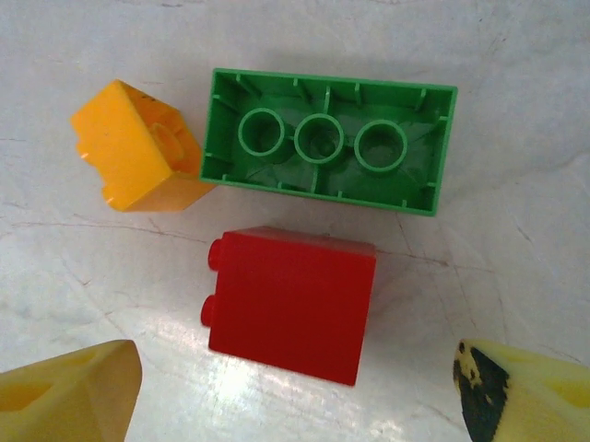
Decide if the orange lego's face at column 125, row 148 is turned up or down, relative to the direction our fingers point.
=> up
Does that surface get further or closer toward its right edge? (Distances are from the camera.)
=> closer
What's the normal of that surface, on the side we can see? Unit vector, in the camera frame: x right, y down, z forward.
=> [-0.23, 0.04, -0.97]
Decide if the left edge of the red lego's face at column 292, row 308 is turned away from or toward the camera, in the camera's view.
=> away
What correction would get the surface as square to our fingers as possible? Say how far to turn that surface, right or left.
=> turn it 15 deg right
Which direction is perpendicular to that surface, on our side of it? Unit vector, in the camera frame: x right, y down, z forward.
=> [-0.24, 0.02, -0.97]
